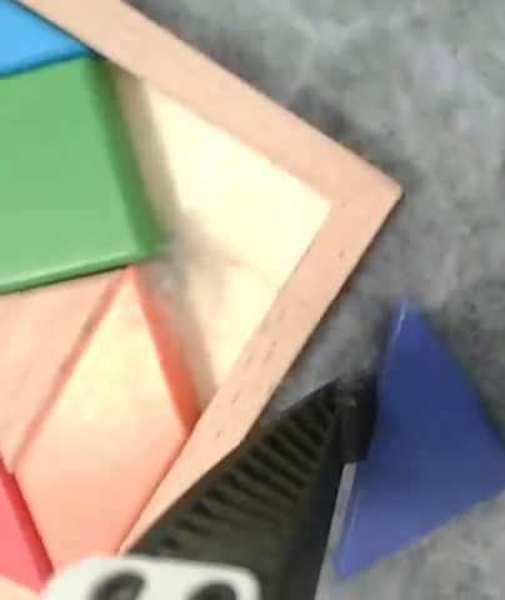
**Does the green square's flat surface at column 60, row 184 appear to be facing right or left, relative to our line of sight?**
Left

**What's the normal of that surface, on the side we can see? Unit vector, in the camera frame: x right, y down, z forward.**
x=-0.22, y=0.13, z=-0.97

